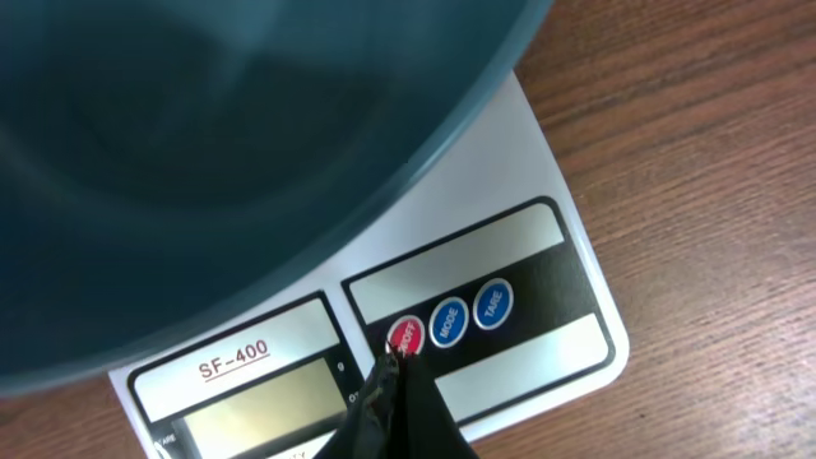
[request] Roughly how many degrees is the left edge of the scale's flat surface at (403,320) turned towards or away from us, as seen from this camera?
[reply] away from us by 2°
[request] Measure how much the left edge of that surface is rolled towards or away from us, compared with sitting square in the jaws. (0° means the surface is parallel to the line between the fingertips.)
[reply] away from us by 1°
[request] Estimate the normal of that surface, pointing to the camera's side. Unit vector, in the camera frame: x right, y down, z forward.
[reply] x=-0.02, y=0.03, z=-1.00
